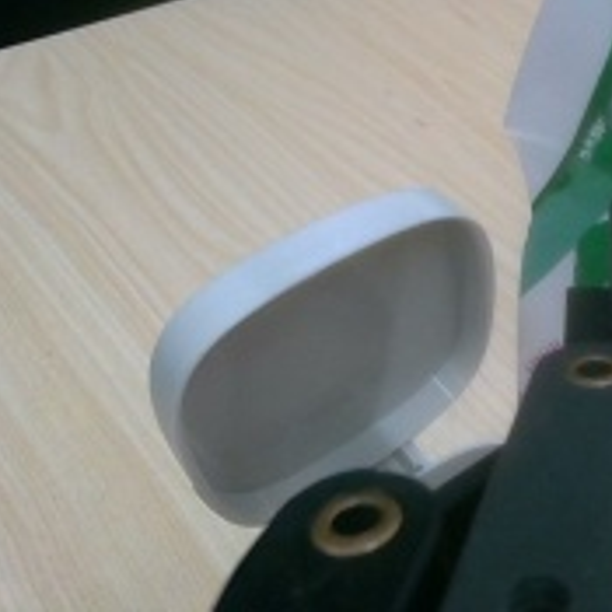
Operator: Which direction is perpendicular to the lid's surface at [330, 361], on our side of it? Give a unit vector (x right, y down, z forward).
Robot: [0.55, 0.64, -0.53]
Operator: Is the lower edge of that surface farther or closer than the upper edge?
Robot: farther
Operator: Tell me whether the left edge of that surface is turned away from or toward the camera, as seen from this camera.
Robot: toward
